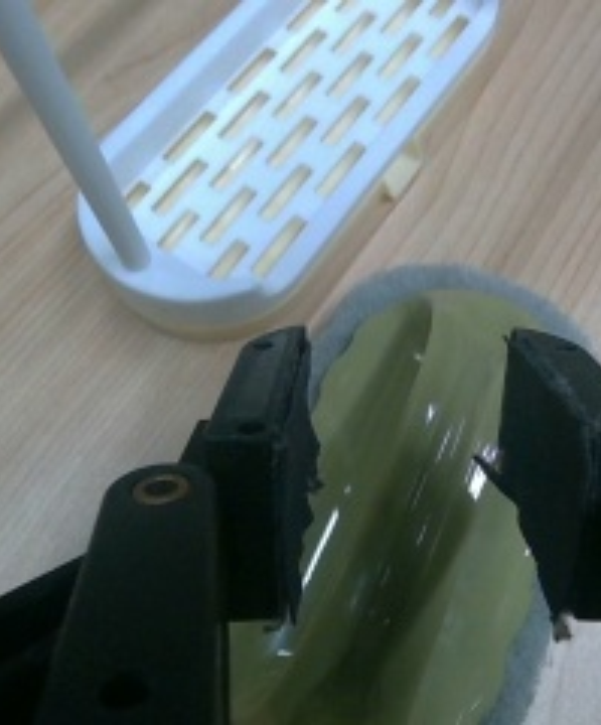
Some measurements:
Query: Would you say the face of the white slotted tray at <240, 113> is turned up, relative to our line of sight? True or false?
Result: True
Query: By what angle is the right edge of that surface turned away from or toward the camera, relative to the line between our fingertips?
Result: Away from the camera by 1°
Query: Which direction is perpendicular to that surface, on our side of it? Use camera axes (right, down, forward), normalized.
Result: (-0.05, -0.34, -0.94)
